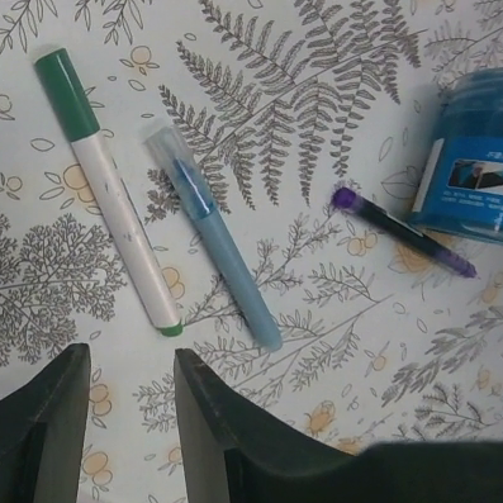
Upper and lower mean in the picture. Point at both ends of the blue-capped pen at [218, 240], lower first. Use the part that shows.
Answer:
[275, 350] and [160, 130]
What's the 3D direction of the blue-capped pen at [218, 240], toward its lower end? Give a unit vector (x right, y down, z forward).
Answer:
x=0.39, y=0.79, z=0.47
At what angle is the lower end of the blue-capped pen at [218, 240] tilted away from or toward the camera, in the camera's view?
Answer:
27 degrees away
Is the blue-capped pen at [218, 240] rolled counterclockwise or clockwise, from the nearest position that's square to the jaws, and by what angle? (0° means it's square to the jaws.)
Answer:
31 degrees counterclockwise
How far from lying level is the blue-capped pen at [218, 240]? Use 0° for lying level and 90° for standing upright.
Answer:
0 degrees
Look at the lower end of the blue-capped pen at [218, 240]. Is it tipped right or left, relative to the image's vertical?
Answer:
Right
